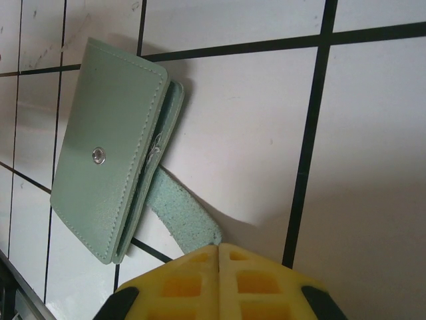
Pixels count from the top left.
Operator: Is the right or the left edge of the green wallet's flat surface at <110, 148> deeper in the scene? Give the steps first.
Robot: Normal (right, down, forward): [-0.58, 0.00, -0.81]
Result: left
